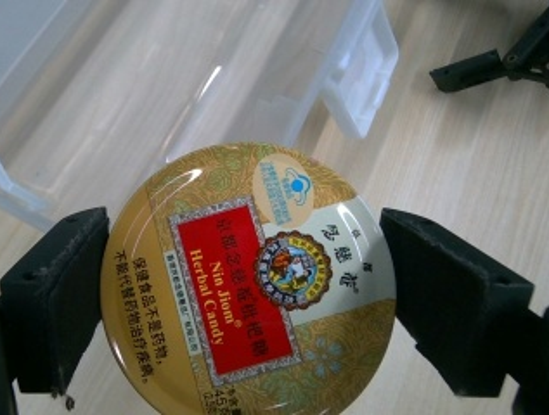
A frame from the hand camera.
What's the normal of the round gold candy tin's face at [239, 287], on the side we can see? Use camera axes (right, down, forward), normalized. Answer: [0.17, -0.13, -0.98]
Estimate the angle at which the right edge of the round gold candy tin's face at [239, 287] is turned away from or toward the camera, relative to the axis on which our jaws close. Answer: 0 degrees
